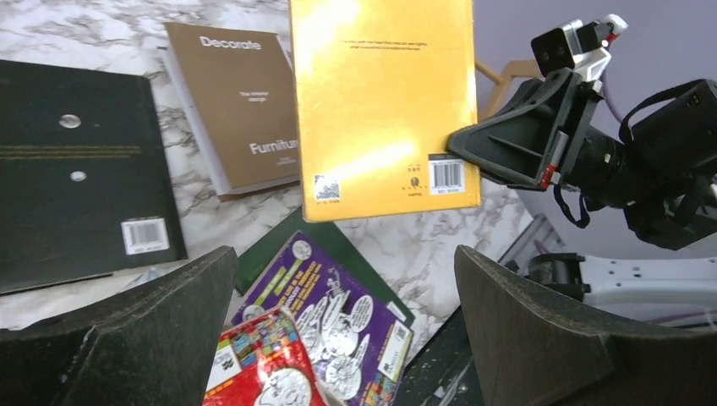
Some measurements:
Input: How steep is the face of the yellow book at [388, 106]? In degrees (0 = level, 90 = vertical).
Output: 33°
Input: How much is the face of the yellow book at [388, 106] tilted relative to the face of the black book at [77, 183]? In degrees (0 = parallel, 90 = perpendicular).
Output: 33°
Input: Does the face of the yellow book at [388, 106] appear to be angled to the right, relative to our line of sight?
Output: yes
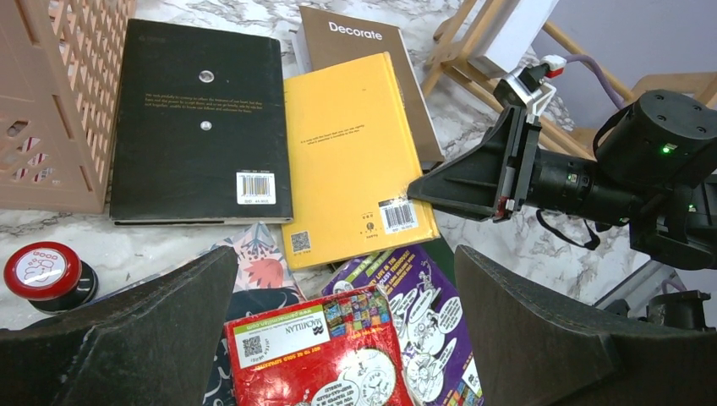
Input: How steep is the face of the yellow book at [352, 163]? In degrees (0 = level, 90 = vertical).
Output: 30°
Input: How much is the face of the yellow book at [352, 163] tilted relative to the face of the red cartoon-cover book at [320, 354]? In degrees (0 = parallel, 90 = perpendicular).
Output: 30°
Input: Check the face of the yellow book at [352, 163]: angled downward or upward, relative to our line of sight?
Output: up
